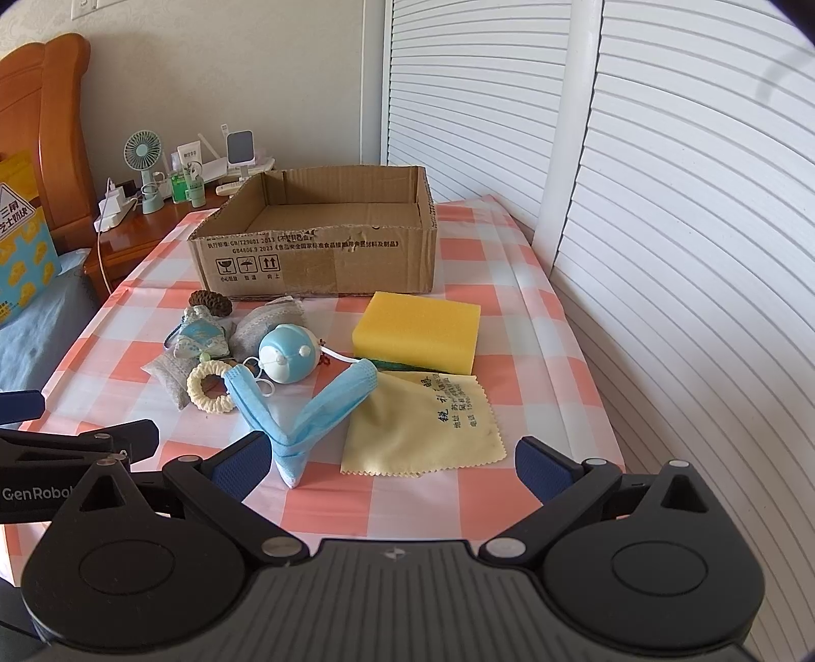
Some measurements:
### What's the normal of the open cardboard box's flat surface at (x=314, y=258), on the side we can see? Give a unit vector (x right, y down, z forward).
(0.04, 0.65, -0.76)

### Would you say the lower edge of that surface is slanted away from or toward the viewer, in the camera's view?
away from the viewer

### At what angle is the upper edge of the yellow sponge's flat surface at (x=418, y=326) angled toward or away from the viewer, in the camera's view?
50° away from the viewer

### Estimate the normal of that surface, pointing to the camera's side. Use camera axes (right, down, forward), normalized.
(0.00, -0.76, -0.65)

